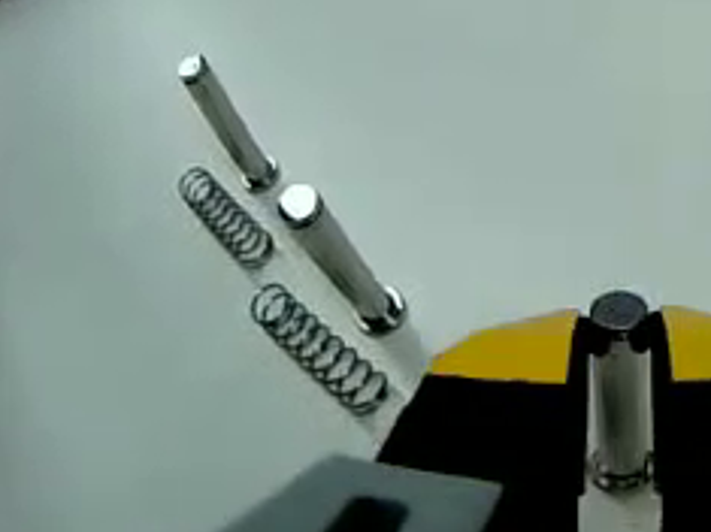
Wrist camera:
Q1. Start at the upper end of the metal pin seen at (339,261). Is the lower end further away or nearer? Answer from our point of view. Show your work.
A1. Ends: lower (395,329); upper (286,189)
Axis, upper to lower (right, down, forward): x=0.38, y=0.51, z=0.77
Result: further away

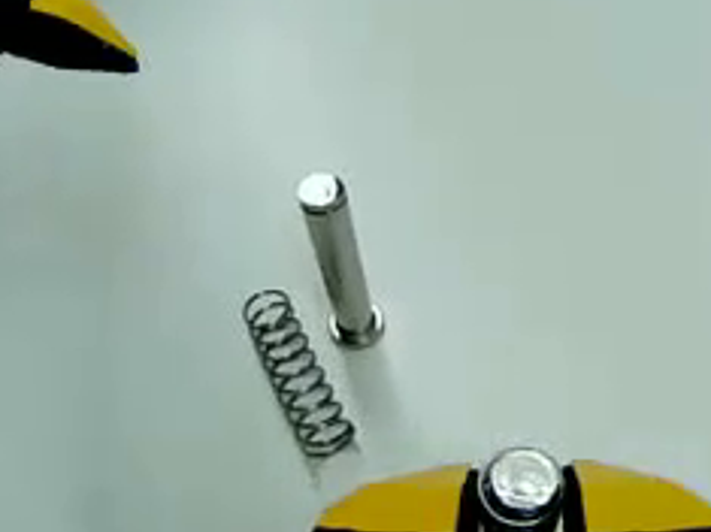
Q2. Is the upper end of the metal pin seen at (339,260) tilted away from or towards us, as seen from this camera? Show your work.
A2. Ends: upper (317,173); lower (362,346)
Axis, lower to upper (right, down, forward): x=-0.15, y=-0.64, z=-0.76
Result: towards us

